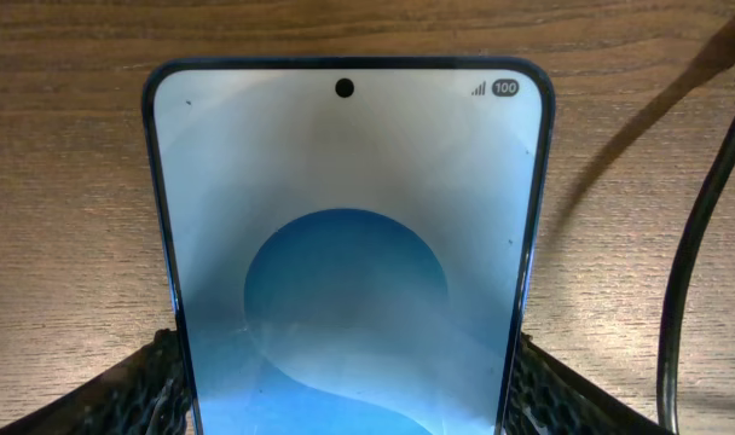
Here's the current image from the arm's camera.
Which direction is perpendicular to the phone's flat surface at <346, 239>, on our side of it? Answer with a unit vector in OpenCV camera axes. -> x=0.00, y=0.29, z=-0.96
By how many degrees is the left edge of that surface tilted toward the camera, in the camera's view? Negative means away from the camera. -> -3
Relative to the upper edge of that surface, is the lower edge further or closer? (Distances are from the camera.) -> further
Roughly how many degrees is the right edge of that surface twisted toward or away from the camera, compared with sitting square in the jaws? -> toward by 2 deg
